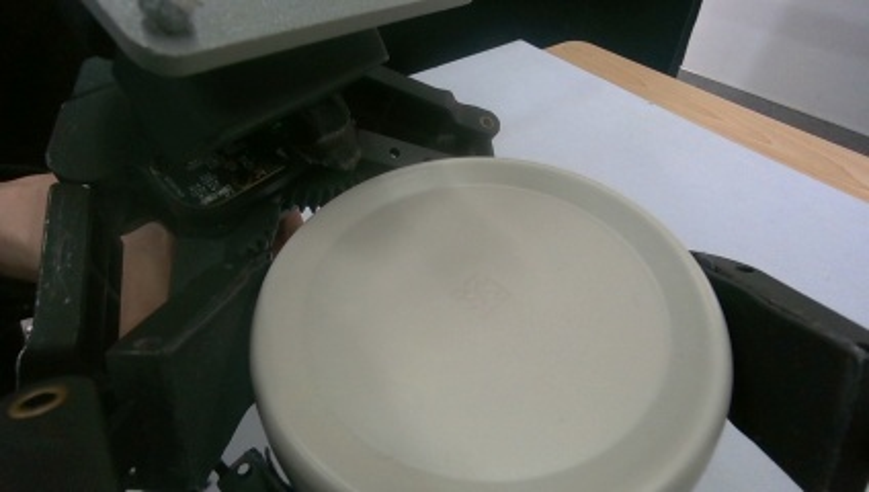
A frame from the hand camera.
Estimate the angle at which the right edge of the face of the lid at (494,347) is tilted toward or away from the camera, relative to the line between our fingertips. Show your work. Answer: Normal (right, down, forward): [-0.01, -0.67, -0.74]
Line between the fingertips: [1.00, 0.01, 0.01]
Result: 1 deg toward the camera
